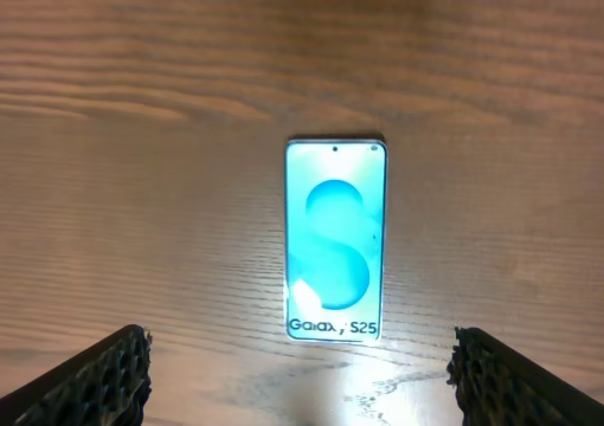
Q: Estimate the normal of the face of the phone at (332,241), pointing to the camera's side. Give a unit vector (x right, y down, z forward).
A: x=-0.05, y=0.17, z=-0.98
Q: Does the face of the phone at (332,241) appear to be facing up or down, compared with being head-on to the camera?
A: Down
